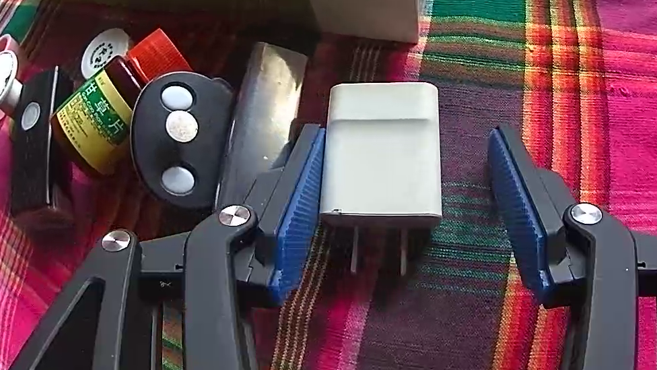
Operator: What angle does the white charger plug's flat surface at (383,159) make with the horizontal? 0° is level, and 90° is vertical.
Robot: 2°
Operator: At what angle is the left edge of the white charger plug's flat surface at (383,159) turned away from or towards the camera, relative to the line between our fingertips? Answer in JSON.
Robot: {"direction": "away", "degrees": 4}
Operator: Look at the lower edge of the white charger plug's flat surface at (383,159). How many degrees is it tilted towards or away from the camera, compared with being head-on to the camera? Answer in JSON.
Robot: {"direction": "towards", "degrees": 18}
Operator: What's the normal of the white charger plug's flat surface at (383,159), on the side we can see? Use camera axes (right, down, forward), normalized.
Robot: x=-0.23, y=-0.26, z=-0.94
